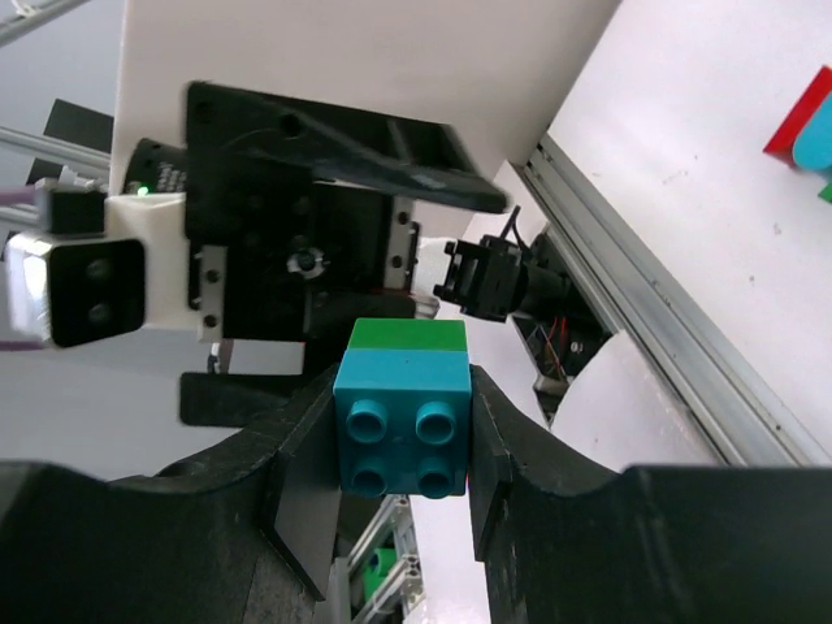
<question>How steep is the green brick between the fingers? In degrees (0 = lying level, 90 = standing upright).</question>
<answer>59°</answer>
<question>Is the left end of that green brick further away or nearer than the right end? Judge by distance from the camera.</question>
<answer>further away</answer>
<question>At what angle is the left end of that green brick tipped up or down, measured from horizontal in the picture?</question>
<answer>2° up</answer>
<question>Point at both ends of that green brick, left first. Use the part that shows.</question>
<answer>column 349, row 332 and column 466, row 337</answer>
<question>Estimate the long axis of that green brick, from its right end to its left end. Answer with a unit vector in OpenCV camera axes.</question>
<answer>[-0.99, -0.04, 0.12]</answer>
